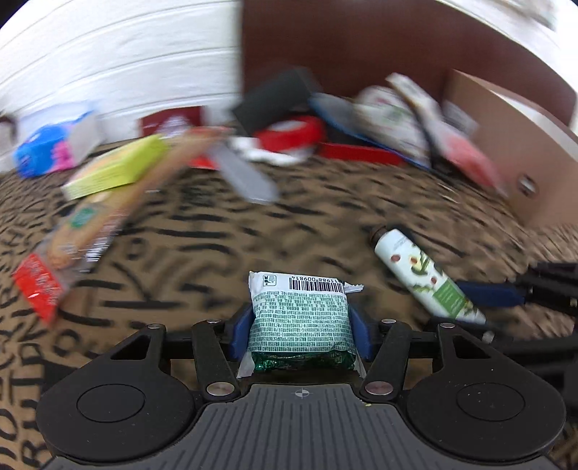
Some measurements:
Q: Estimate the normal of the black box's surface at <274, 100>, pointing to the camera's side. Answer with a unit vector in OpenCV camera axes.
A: (0.03, 0.49, -0.87)
